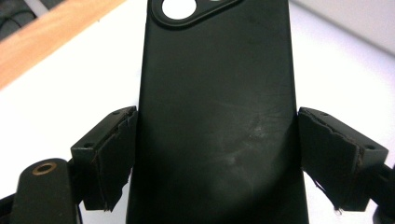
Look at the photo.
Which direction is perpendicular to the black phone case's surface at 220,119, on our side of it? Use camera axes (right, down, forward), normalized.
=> [-0.09, -0.20, -0.97]
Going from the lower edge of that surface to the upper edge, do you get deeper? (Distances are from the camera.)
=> yep
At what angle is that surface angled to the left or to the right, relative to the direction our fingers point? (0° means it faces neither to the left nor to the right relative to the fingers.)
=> to the left by 6 degrees
